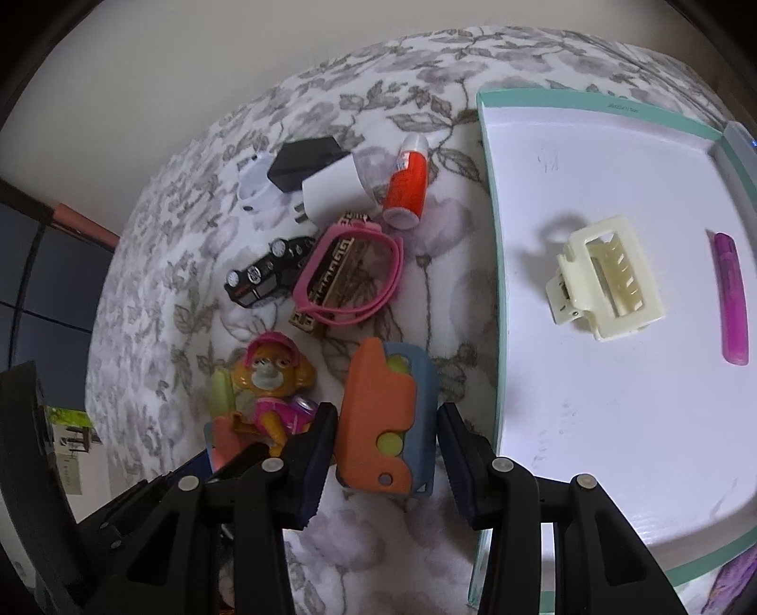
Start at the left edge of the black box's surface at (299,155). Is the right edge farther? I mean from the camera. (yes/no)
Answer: No
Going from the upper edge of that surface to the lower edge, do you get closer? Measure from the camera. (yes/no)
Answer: Yes
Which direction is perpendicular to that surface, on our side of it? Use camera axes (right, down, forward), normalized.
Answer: x=-0.30, y=-0.26, z=-0.92
